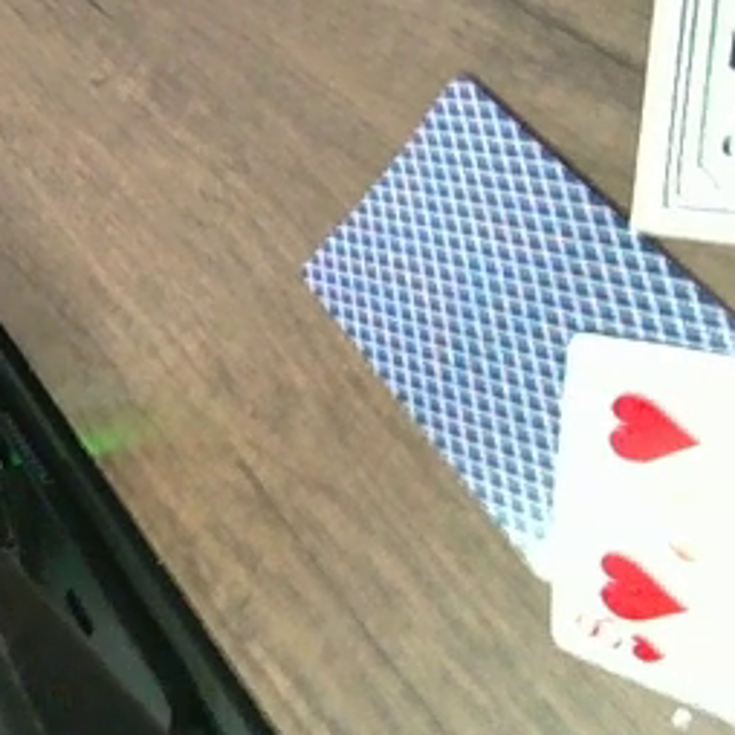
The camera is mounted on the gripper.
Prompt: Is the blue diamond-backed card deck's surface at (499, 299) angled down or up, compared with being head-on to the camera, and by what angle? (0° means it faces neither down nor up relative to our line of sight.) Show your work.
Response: Normal (right, down, forward): (-0.66, 0.08, -0.75)
Result: Down by 4°

